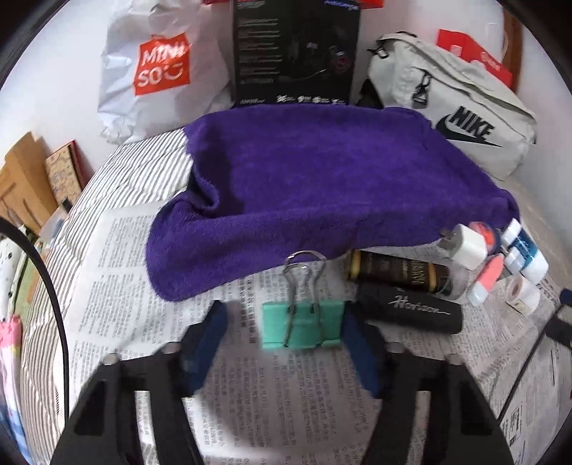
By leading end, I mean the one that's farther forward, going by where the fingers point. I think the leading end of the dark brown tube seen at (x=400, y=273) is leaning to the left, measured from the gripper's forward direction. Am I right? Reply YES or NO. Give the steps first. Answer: Ends: left (x=348, y=262); right (x=451, y=283)
Axis, right to left (right, down, forward): [-0.96, -0.18, 0.23]
Fingers: [-0.03, -0.19, 0.98]
Result: YES
